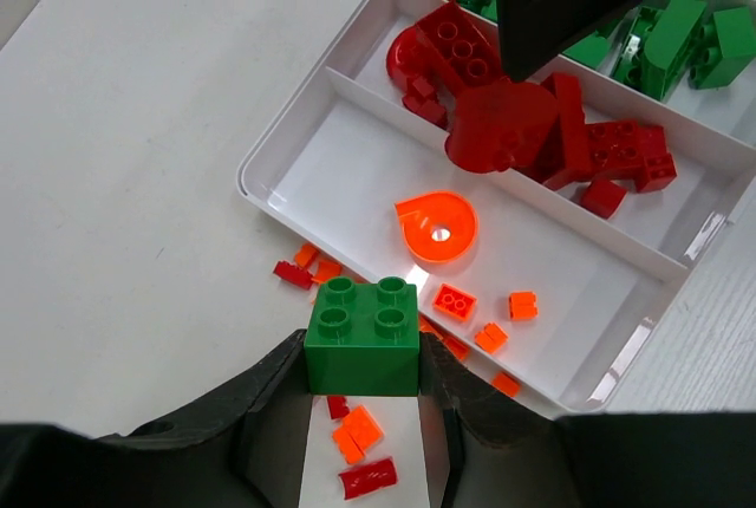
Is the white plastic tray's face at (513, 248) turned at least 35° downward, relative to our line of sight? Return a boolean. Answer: False
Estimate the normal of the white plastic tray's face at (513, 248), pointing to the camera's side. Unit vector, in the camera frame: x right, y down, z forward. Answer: x=-0.18, y=-0.25, z=-0.95
